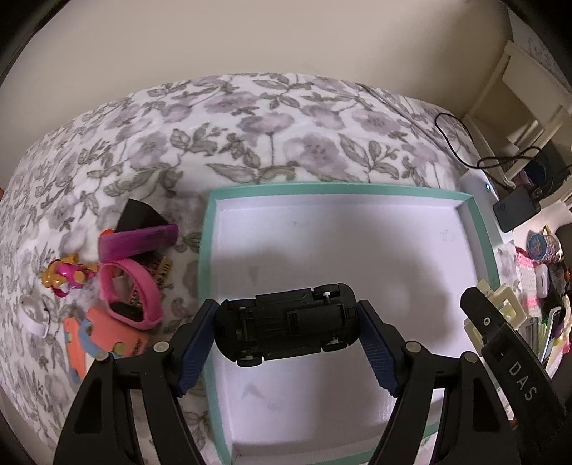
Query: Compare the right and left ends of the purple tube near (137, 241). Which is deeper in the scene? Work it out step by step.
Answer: Ends: right (179, 233); left (97, 251)
Axis, left to right (right, down, forward): x=0.30, y=-0.12, z=0.95
Result: Right
